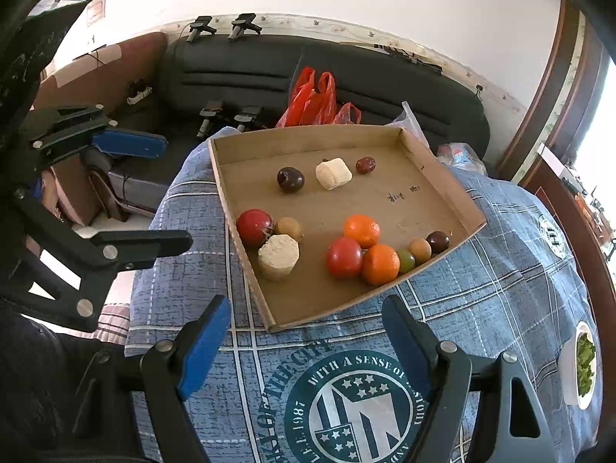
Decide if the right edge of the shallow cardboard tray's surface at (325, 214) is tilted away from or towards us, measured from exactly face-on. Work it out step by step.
Normal (right, down, forward): [0.19, -0.56, -0.81]
Result: Away.
